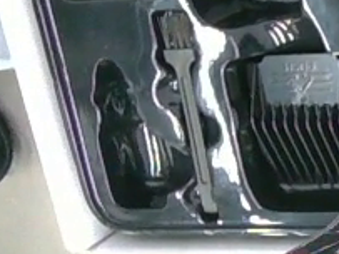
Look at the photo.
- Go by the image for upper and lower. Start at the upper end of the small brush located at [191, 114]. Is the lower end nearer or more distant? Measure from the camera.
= More distant
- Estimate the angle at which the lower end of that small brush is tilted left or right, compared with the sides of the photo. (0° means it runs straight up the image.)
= Right by 11°
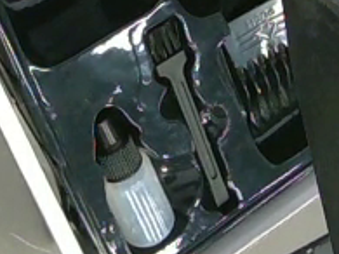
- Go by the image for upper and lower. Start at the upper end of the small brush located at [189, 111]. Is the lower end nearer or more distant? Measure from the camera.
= More distant
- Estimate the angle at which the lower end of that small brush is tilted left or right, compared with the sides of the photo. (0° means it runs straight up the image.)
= Right by 20°
